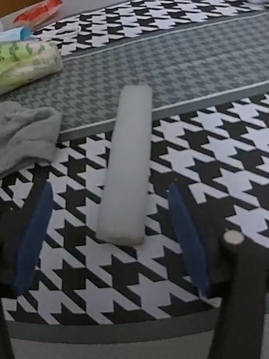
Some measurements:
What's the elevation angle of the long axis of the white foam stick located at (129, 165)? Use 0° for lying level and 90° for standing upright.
1°
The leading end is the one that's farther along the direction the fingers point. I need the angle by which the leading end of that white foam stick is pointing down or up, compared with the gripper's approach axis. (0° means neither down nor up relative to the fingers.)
31° up
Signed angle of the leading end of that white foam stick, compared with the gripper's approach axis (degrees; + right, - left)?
11
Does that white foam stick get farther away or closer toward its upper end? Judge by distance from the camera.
farther away
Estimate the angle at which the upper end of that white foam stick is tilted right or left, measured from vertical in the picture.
8° right
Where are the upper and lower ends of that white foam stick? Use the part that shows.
(140, 84) and (116, 245)
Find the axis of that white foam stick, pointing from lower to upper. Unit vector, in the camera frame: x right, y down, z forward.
[0.11, -0.85, 0.51]
